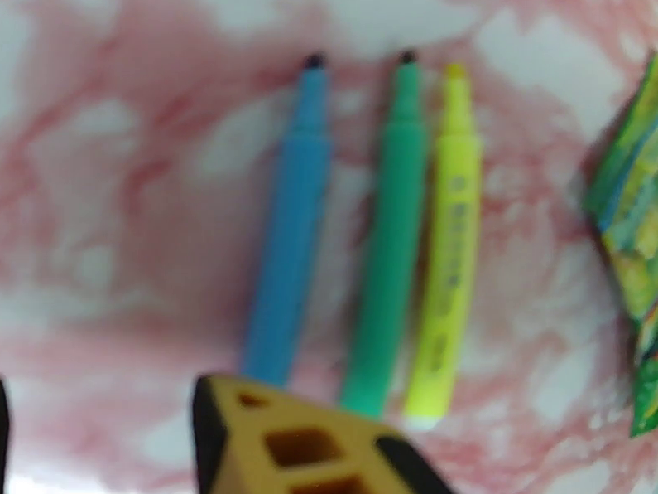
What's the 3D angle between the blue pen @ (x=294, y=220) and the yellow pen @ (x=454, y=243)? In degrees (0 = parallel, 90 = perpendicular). 5°
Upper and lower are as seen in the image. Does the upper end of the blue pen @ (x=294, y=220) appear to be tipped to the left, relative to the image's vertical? no
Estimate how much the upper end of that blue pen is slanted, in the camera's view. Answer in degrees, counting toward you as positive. -3
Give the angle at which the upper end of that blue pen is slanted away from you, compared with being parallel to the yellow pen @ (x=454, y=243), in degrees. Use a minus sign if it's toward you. 0
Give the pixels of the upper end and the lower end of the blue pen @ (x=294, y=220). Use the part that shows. (x=318, y=54) and (x=258, y=382)
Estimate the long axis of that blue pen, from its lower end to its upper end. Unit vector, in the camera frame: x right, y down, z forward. (0.17, -0.98, 0.01)
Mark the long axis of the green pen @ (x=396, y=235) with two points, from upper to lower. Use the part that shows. (x=407, y=50) and (x=360, y=415)
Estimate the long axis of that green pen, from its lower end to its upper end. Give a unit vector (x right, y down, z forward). (0.13, -0.99, 0.02)
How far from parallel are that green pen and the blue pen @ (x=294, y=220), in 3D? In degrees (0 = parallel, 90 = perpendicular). 3°
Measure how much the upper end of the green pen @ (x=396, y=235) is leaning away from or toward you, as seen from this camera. away by 3°
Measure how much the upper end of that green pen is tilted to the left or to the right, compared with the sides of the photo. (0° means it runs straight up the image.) right by 7°
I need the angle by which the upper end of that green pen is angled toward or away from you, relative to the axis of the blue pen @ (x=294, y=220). away by 1°
